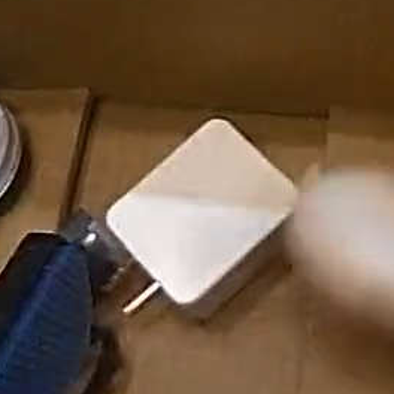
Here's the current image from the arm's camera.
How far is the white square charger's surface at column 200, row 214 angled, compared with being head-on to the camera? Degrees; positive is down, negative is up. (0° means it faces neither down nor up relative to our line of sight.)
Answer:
-19
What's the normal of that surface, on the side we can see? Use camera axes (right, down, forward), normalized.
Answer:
(-0.21, -0.34, -0.92)
